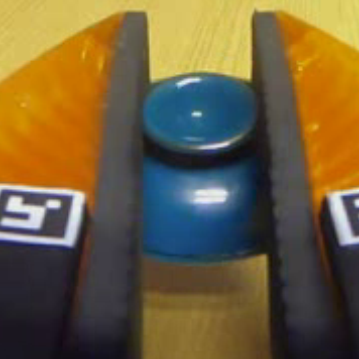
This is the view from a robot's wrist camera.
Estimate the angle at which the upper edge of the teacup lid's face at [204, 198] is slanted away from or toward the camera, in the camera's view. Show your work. Normal (right, down, forward): [0.01, -0.31, -0.95]
Result: 16° away
